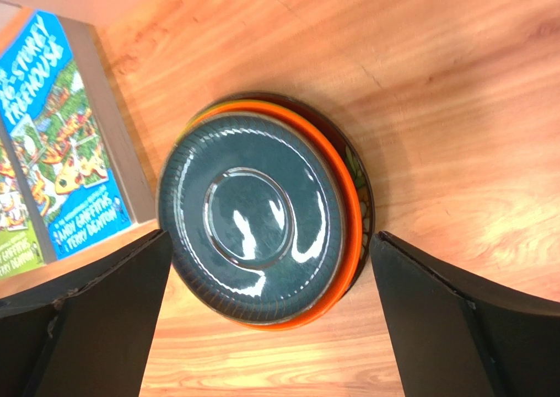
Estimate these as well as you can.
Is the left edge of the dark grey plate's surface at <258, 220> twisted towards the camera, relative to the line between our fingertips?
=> nope
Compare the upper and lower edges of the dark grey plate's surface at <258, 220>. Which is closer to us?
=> the upper edge
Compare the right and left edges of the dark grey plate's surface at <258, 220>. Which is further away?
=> the left edge
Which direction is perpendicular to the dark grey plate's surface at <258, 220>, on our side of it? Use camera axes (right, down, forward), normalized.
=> (-0.42, 0.20, -0.88)
